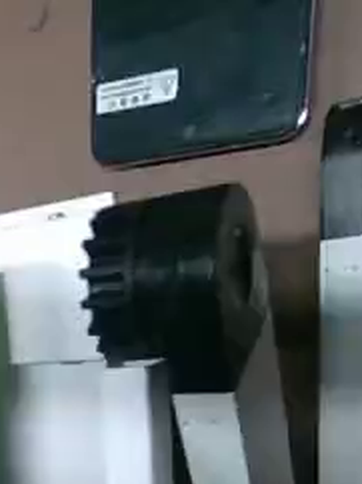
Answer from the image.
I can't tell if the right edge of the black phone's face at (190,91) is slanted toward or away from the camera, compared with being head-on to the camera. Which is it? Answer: toward
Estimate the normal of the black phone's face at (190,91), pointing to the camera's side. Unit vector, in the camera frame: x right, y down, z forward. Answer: x=-0.33, y=0.00, z=-0.94
